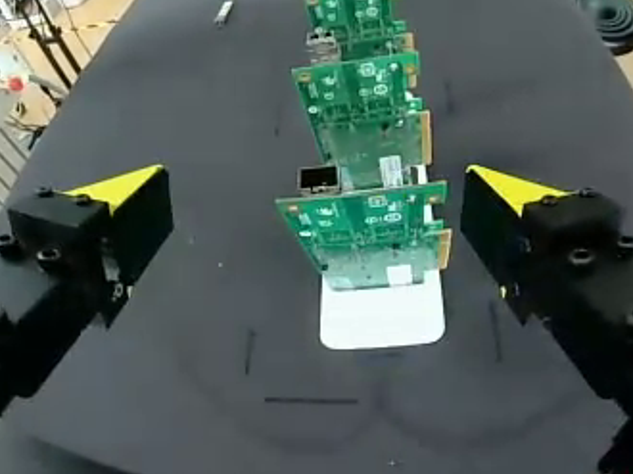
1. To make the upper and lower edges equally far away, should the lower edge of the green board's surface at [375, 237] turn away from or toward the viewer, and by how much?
Turn it toward the viewer by 65 degrees
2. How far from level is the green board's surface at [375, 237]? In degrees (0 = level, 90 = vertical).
90 degrees
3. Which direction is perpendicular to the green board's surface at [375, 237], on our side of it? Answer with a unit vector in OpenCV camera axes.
(-0.03, 0.91, -0.42)
